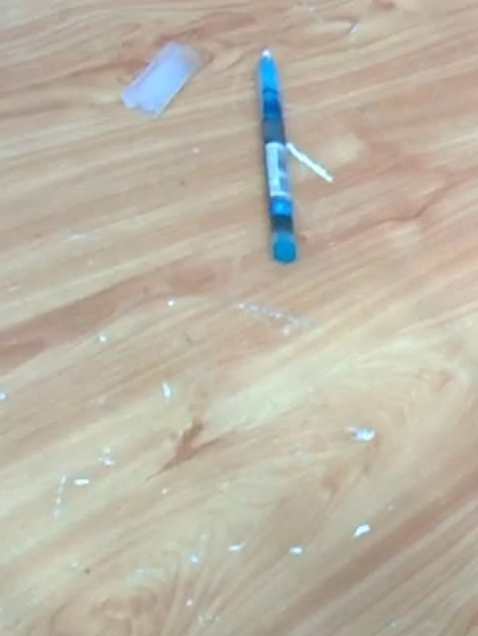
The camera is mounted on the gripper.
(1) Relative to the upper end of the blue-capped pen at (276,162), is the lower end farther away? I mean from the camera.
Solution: Nope.
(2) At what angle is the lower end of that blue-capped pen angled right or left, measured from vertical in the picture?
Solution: 5 deg right.
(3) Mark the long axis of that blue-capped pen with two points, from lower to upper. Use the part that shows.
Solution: (286,263) and (266,51)
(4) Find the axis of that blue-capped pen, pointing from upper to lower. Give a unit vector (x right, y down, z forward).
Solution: (0.02, 0.84, -0.55)
